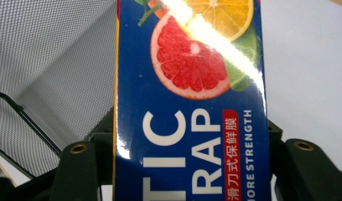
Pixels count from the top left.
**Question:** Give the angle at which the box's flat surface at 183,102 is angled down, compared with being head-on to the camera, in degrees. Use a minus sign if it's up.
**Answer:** -6

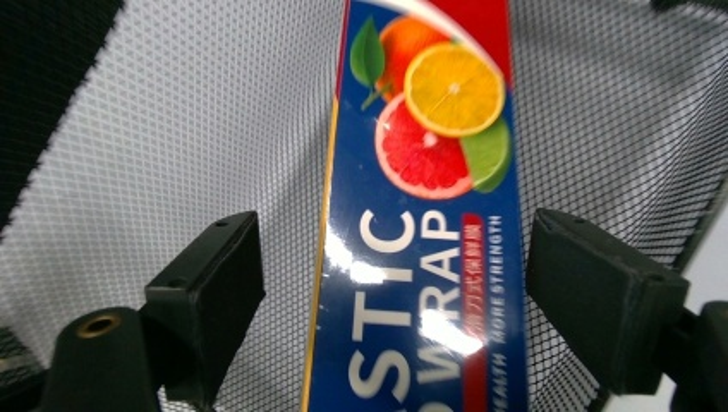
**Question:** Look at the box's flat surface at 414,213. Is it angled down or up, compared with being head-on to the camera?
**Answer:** up

